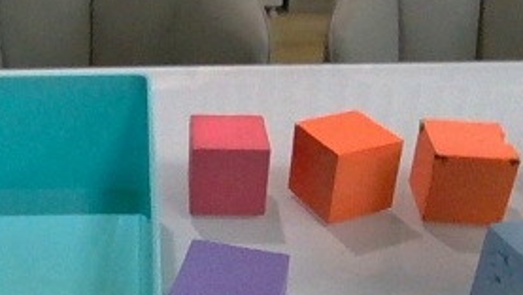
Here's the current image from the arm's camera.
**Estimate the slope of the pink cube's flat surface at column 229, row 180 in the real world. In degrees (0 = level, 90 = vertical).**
90 deg

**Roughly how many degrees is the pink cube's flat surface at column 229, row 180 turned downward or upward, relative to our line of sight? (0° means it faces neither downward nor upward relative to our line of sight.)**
Downward by 31 deg

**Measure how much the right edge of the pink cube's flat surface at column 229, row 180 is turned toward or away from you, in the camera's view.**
Away from me by 2 deg

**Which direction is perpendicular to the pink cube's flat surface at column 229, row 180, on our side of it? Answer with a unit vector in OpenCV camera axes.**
[0.06, 0.47, -0.88]

